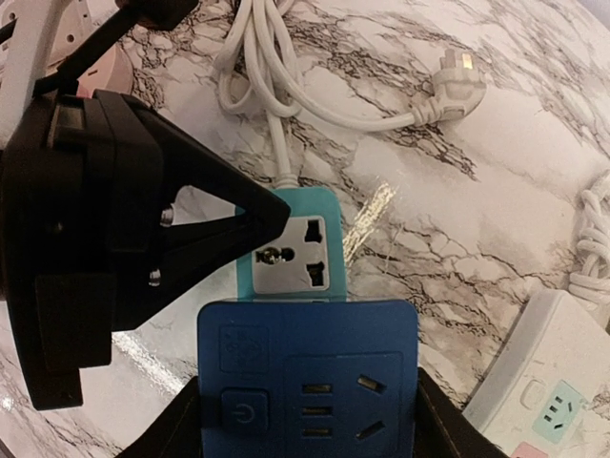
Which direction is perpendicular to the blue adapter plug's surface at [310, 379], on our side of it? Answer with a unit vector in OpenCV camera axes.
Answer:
[0.01, -0.20, -0.98]
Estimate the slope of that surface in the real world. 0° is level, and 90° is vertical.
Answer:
3°
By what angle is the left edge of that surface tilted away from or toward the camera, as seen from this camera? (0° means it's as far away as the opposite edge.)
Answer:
2° toward
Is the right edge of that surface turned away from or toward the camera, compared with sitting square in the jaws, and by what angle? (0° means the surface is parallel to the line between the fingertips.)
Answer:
1° toward
